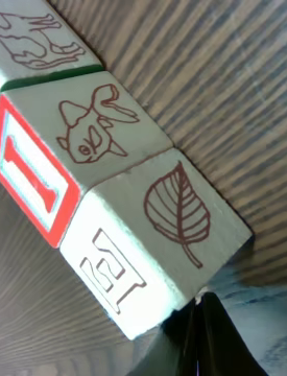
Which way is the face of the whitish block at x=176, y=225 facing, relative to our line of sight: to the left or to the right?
Right.
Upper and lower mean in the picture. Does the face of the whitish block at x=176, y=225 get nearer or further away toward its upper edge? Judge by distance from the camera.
Further away.
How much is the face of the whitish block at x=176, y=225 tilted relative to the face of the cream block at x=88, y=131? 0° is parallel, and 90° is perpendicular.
2°.
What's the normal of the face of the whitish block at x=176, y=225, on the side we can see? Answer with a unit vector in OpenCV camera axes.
(0.30, -0.49, -0.82)
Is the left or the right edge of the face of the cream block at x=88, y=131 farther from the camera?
Right.
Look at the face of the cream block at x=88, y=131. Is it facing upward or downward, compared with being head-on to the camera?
Up.
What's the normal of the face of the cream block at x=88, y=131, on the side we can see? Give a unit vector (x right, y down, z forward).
(0.27, -0.49, -0.83)
